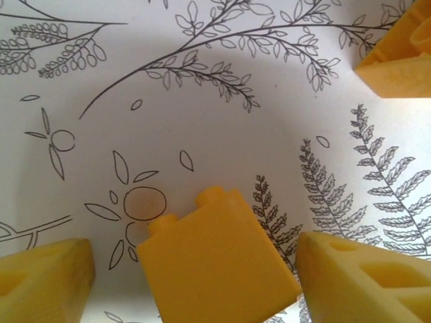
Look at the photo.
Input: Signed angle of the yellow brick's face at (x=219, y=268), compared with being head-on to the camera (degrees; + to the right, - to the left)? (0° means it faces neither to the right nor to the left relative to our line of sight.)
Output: -4
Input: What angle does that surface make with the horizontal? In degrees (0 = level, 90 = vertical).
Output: 27 deg
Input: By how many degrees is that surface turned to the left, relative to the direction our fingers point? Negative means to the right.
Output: 11
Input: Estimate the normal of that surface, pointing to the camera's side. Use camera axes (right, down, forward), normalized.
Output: [-0.08, -0.21, -0.98]
